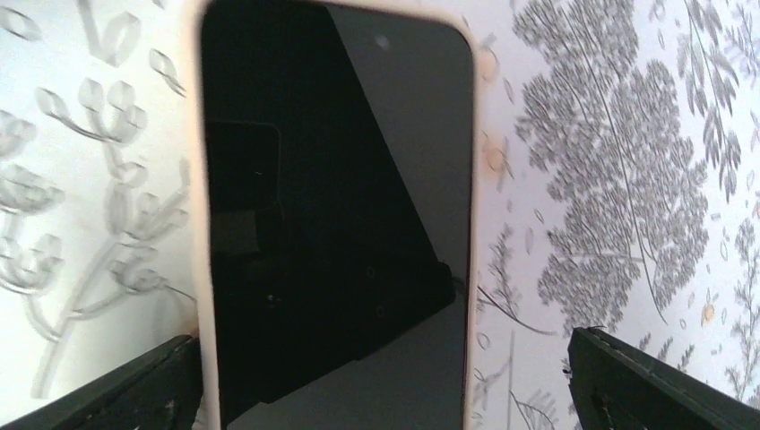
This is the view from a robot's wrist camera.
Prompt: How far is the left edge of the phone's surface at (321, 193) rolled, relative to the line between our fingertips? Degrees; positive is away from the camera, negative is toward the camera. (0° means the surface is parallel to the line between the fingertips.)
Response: -26

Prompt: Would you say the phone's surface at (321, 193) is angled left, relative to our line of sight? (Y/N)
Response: N

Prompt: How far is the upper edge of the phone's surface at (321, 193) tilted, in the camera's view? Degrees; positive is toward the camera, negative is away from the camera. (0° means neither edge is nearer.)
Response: 3

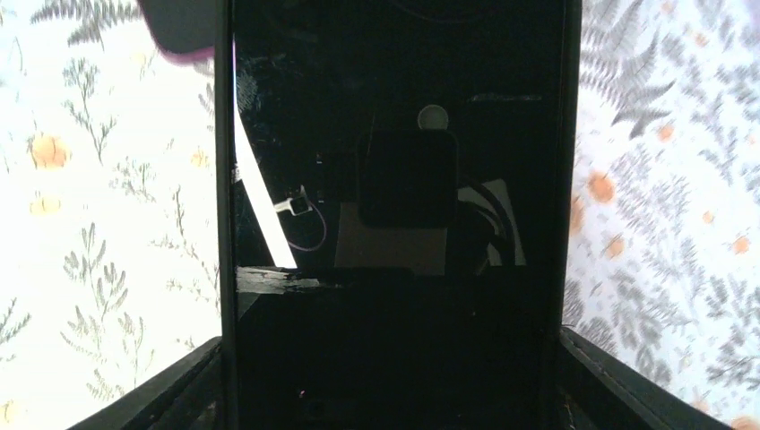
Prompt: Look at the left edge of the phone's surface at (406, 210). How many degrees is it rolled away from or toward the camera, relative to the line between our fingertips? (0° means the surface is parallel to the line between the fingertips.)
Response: 4° toward

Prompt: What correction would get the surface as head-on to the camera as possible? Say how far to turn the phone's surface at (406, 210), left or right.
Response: Turn it 6° left

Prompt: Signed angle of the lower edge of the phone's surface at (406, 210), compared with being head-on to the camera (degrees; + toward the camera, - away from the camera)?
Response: -5

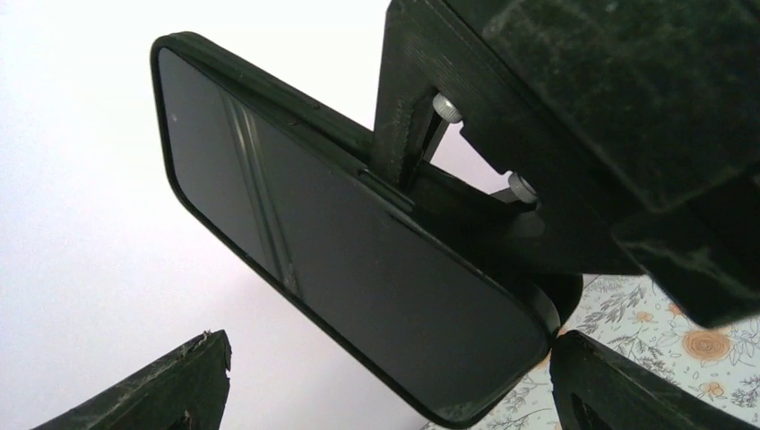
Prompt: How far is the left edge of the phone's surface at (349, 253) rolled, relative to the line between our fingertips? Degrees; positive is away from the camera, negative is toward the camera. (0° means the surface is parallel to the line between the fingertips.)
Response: 36

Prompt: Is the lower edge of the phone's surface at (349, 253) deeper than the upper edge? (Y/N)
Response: Y

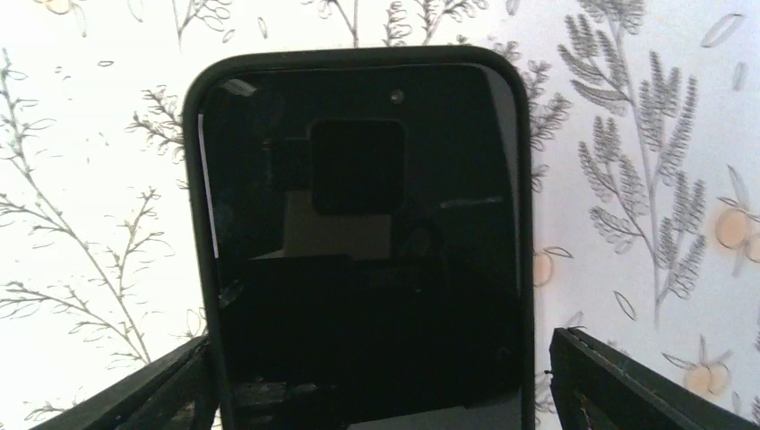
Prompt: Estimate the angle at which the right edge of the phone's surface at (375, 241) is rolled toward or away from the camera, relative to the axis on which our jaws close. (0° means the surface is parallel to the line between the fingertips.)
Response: 11° away

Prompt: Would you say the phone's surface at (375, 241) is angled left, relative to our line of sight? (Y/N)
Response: N

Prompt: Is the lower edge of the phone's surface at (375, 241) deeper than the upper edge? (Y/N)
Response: Y

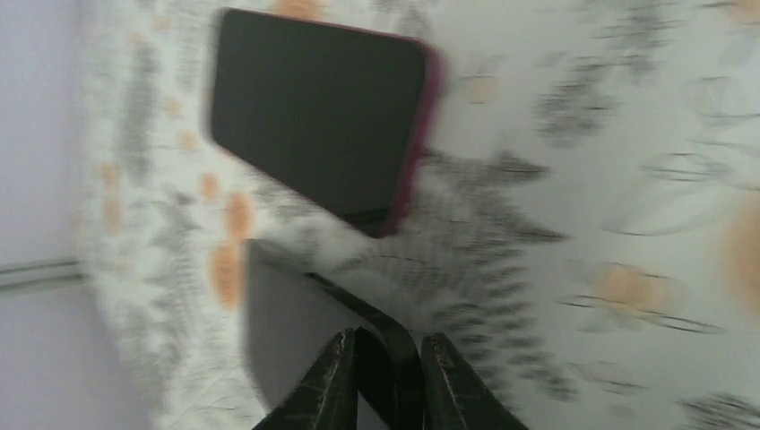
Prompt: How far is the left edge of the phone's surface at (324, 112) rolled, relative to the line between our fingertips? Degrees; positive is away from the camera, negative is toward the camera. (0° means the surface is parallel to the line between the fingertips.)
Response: 39

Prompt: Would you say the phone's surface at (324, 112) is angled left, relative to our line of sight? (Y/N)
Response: Y

